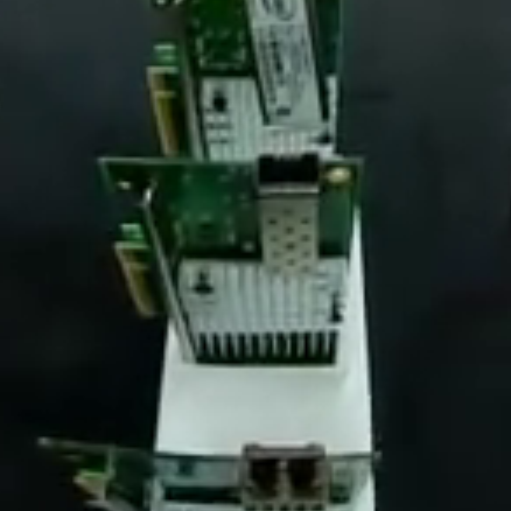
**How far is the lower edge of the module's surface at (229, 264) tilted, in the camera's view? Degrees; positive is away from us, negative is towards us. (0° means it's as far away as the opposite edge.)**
59

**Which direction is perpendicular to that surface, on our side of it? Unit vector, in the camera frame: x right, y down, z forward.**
[-0.03, 0.85, -0.52]

